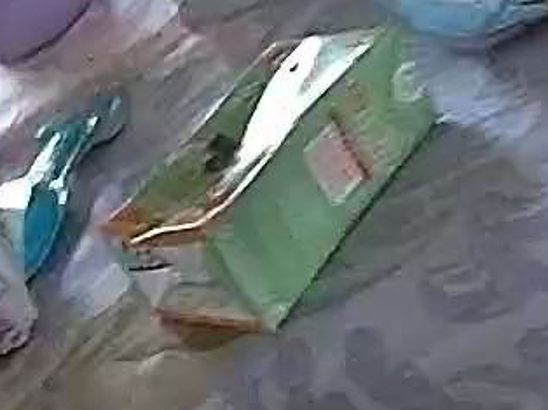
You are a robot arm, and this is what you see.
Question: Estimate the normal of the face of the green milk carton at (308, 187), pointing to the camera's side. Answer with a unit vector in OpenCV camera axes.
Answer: (0.58, -0.06, -0.82)

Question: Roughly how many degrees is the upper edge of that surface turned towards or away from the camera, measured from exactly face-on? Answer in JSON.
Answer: {"direction": "away", "degrees": 5}

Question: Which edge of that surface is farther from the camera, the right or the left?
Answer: right

